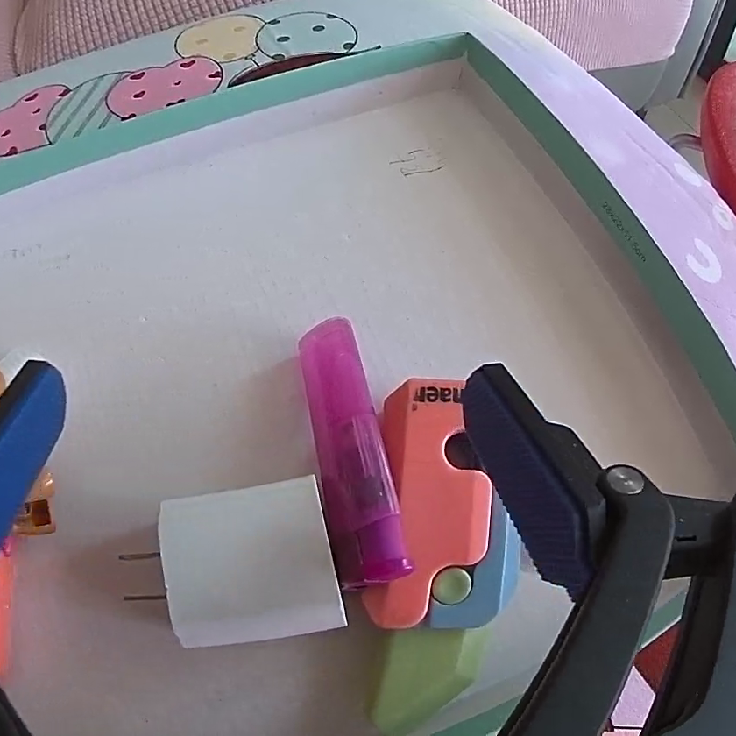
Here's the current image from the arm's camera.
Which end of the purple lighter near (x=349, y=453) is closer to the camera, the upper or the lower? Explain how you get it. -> Ends: upper (x=320, y=321); lower (x=376, y=584)
Axis, lower to upper (right, down, forward): x=-0.23, y=-0.82, z=0.53
Result: Lower
